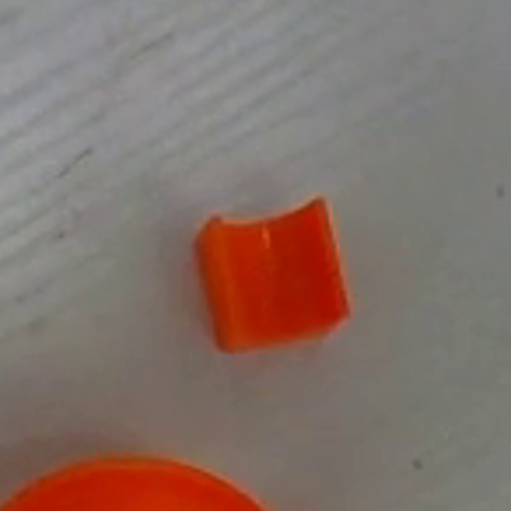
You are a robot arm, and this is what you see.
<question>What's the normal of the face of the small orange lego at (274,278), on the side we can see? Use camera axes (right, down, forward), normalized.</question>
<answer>[0.23, -0.24, -0.94]</answer>
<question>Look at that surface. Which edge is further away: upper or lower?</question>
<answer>The upper edge.</answer>
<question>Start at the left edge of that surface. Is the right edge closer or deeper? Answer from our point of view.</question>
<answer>Deeper.</answer>
